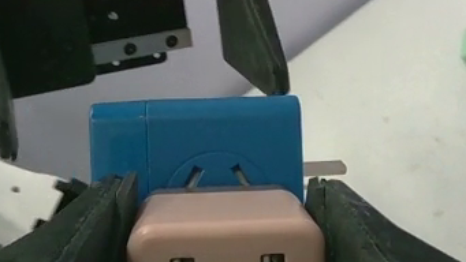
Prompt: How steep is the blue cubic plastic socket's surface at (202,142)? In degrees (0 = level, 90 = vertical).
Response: 67°

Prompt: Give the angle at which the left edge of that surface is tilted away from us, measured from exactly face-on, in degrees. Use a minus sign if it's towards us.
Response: -2

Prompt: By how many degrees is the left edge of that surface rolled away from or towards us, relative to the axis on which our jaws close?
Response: 5° towards us

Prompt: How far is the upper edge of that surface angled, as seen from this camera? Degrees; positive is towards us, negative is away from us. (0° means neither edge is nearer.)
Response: 2

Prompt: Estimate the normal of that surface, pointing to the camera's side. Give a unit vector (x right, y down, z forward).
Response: x=0.09, y=0.01, z=-1.00

